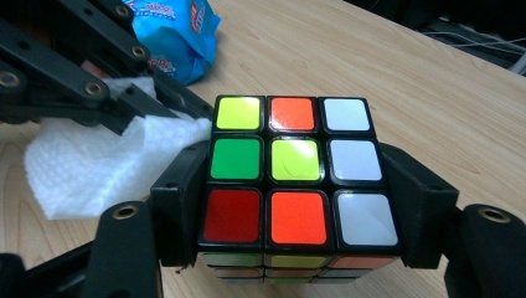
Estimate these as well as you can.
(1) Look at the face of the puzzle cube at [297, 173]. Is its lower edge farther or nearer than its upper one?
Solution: Nearer
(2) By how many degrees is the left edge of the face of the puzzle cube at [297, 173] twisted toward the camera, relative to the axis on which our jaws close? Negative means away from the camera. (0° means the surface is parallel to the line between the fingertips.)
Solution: 0
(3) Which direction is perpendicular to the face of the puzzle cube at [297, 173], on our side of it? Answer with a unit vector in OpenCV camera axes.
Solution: x=0.01, y=-0.53, z=-0.85
